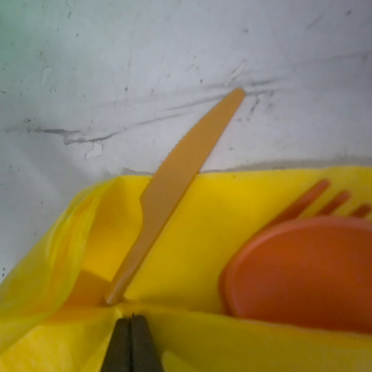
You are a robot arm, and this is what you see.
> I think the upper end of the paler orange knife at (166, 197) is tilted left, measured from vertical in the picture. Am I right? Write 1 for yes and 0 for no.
0
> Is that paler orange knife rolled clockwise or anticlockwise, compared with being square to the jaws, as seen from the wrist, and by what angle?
clockwise by 31°
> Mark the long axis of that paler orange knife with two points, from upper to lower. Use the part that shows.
(230, 82) and (106, 304)
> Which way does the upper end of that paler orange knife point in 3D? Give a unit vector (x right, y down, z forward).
(0.50, -0.86, 0.02)
